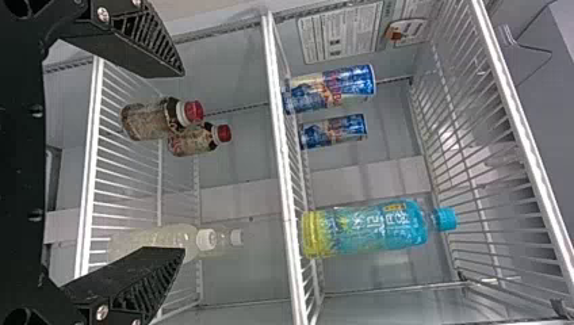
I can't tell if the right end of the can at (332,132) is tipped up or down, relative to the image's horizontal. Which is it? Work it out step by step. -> Ends: right (366,125); left (299,138)
Result: Up
